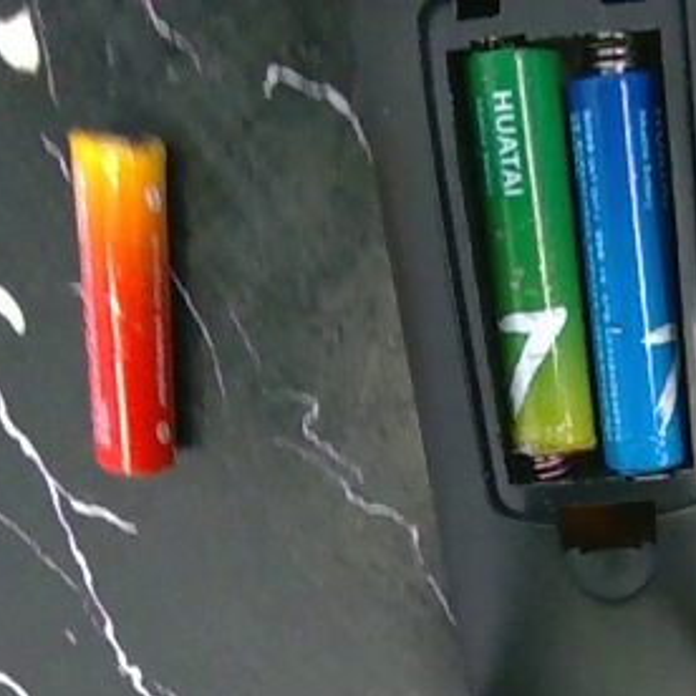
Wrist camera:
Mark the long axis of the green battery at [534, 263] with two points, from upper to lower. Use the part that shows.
[516, 46] and [550, 456]
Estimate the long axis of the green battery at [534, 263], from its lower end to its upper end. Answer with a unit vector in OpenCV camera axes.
[-0.12, -0.99, -0.11]
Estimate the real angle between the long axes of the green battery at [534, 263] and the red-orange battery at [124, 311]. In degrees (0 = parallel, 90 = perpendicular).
13°.
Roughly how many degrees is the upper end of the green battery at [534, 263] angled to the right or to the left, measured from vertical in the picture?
5° left.
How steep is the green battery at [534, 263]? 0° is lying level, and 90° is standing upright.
4°.
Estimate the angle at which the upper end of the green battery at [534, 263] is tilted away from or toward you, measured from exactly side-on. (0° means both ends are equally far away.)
3° toward.
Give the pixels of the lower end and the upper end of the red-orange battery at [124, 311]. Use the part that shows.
[139, 475] and [108, 132]
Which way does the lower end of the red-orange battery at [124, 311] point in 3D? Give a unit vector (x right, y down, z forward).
[-0.05, 0.96, 0.26]
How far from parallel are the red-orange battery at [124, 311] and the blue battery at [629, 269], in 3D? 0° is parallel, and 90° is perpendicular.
16°.
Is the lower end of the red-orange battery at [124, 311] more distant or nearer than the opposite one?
More distant.
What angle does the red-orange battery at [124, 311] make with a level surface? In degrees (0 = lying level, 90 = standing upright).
1°.
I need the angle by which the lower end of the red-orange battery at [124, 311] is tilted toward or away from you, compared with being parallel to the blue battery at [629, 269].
12° away.
